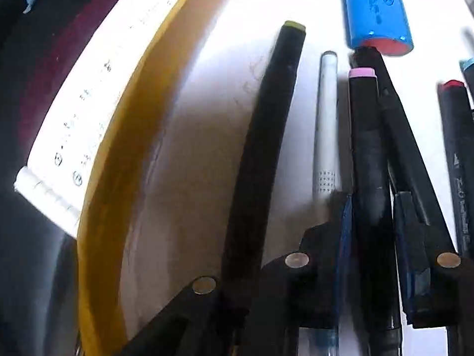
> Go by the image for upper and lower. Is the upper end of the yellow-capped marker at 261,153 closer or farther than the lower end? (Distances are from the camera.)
farther
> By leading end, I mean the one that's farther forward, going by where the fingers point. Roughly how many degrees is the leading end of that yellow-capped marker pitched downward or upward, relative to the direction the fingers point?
upward by 47 degrees
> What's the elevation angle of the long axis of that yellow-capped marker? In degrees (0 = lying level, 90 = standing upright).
2 degrees
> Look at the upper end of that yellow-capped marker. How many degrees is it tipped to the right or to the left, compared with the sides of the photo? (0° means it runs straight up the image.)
to the right by 13 degrees
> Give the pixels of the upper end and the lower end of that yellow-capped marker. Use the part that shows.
297,22 and 238,285
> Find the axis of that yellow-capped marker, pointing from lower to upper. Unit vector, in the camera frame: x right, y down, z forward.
(0.23, -0.95, 0.23)
